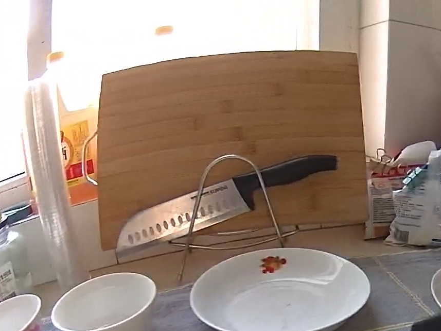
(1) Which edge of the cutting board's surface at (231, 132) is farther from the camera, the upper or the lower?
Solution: Upper
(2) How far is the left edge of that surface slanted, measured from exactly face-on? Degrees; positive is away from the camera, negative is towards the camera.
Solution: 1
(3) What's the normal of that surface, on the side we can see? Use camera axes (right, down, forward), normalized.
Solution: (-0.05, -0.19, -0.98)
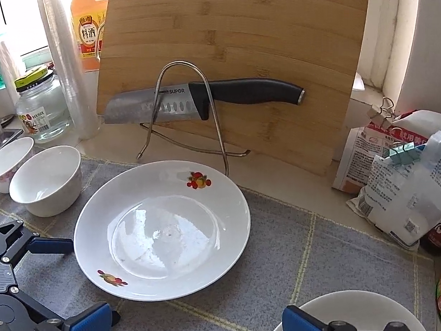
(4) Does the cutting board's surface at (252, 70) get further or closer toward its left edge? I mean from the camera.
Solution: Further
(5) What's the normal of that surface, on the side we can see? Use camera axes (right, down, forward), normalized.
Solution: (-0.43, 0.21, -0.88)
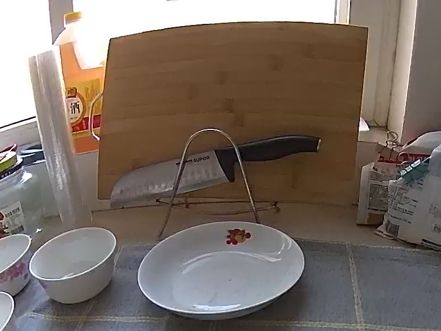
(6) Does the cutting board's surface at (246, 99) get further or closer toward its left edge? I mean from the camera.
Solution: Further
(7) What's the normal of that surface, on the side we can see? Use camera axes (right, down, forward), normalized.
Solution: (-0.28, -0.03, -0.96)
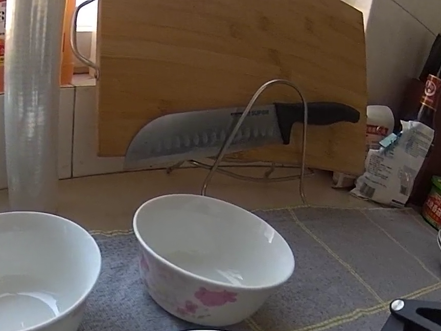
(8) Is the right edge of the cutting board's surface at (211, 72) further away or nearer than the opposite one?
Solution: Further away
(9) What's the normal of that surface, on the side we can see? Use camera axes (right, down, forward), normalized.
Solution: (0.52, 0.02, -0.86)
